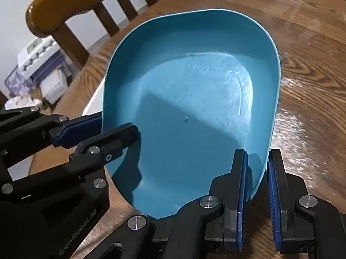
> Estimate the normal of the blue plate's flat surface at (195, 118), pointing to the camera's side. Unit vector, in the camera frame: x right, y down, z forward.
(-0.45, -0.22, -0.87)
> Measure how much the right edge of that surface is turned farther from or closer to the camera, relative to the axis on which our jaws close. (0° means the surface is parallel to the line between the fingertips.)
Closer to the camera by 8 degrees
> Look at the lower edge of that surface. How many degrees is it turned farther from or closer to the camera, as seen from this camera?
Closer to the camera by 17 degrees
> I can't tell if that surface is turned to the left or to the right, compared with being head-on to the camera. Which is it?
To the left
